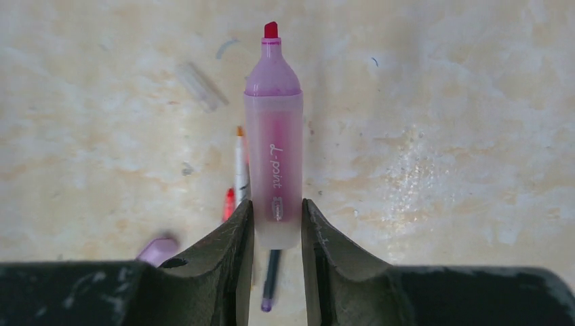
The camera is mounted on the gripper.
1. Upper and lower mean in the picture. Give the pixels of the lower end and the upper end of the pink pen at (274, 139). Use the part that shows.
(277, 249) and (271, 22)
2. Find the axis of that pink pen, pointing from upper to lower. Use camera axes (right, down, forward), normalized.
x=0.01, y=0.91, z=0.41
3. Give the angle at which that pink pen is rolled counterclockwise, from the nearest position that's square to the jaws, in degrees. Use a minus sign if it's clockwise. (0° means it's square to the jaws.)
1
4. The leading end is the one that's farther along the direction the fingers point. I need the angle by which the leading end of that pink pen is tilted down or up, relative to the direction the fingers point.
Up by 65 degrees
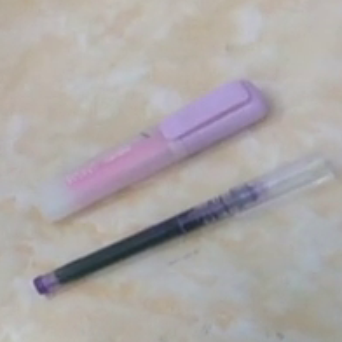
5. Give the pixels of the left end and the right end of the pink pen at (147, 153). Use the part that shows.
(44, 207) and (261, 93)
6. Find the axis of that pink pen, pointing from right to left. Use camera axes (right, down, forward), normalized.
x=-0.87, y=0.48, z=0.13
